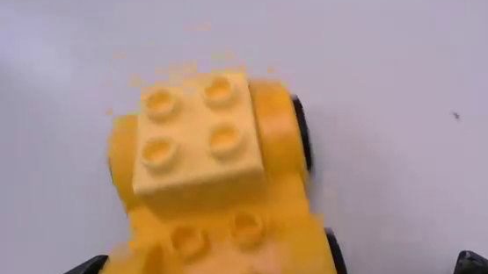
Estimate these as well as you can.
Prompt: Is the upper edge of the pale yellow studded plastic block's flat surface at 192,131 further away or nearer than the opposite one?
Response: Further away

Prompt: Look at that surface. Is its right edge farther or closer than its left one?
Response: Closer

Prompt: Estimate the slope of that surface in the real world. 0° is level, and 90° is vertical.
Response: 3°

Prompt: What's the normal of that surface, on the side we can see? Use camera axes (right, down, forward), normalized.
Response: (-0.16, -0.55, -0.82)

